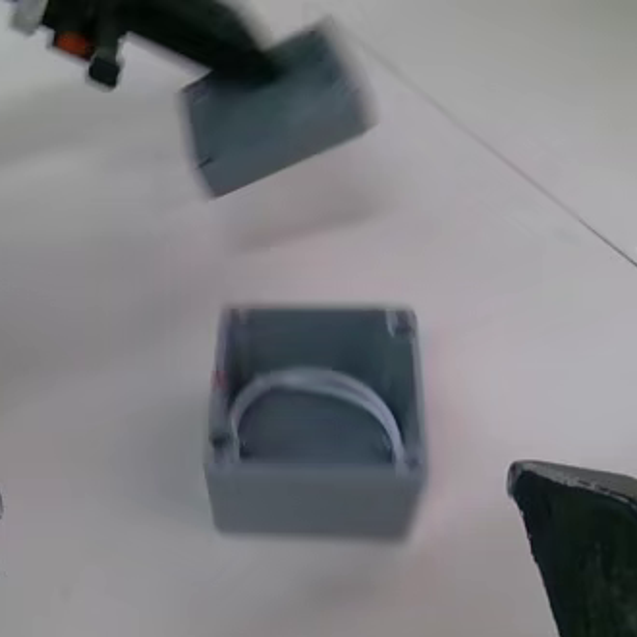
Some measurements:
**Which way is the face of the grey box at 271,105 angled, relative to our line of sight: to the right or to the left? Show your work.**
Normal (right, down, forward): x=-0.26, y=-0.51, z=-0.82
Result: left

